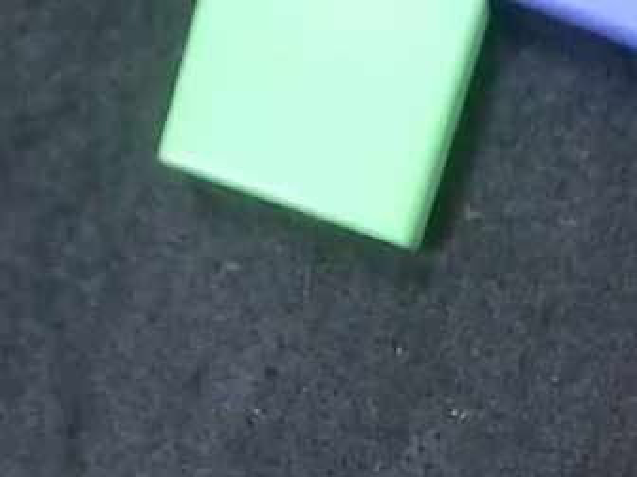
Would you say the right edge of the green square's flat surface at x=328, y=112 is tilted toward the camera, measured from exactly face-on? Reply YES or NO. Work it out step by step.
Normal (right, down, forward): (-0.23, -0.08, -0.97)
Result: YES

